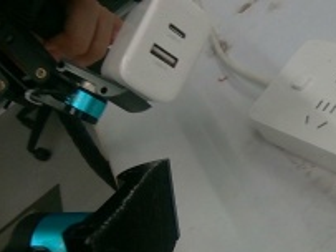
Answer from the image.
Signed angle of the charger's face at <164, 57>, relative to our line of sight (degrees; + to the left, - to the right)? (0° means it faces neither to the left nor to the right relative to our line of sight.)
-11
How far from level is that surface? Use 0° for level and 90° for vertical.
66 degrees
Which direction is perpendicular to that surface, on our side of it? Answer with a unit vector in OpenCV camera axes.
(0.19, 0.01, -0.98)
